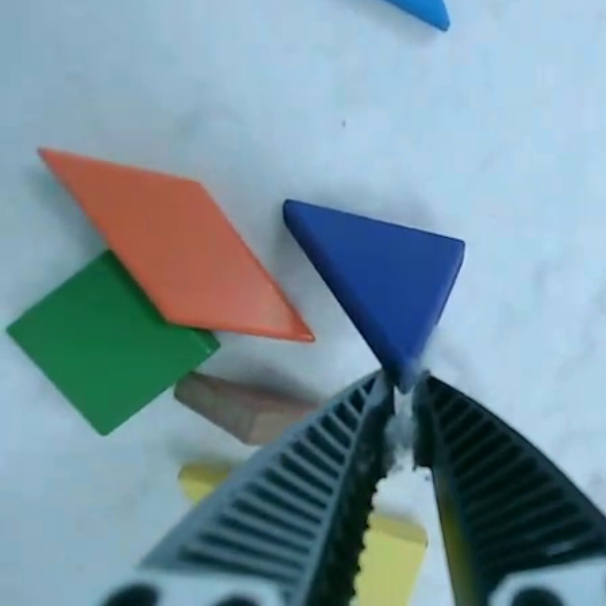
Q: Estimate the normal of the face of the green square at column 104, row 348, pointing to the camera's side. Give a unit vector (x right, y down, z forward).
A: (-0.14, 0.18, -0.97)
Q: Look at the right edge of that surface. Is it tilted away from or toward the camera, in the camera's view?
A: Toward
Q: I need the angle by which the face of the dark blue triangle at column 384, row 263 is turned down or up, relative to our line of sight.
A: 43° up
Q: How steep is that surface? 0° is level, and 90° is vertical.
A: 51°
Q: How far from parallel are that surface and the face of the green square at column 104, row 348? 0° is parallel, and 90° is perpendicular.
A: 51°
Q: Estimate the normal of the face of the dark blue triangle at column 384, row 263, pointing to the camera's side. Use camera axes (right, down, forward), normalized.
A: (0.01, -0.63, -0.77)
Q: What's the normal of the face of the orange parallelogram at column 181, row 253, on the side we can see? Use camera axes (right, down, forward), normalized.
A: (0.18, -0.07, -0.98)
